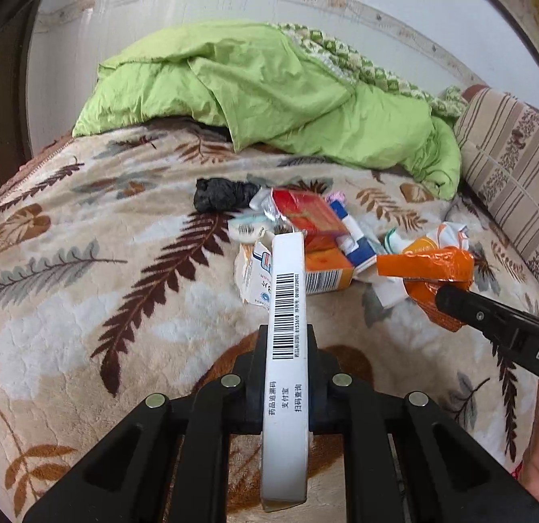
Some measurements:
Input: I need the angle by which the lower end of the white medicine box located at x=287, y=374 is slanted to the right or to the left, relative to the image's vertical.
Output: 1 degree left
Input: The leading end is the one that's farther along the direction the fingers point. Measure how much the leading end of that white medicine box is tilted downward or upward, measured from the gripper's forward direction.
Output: 36 degrees up
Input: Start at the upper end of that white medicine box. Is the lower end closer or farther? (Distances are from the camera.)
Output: closer
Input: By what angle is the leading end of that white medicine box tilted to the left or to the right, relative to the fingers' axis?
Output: 2 degrees right
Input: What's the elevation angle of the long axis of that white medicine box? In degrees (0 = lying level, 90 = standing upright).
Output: 8 degrees
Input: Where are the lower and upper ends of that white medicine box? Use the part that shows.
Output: x=283, y=512 and x=290, y=232
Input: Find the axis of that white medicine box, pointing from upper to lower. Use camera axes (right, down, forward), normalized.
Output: x=-0.07, y=0.77, z=-0.64
